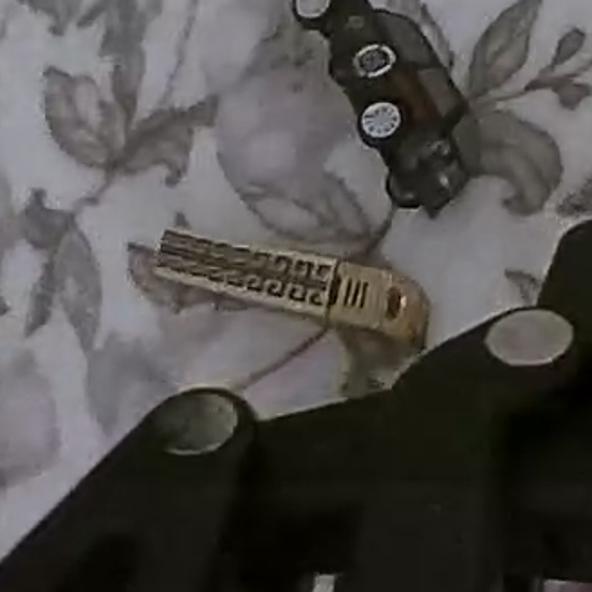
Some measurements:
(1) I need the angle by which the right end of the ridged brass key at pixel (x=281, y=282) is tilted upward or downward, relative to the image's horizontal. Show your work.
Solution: Ends: right (x=431, y=313); left (x=134, y=245)
Result: down by 13 degrees
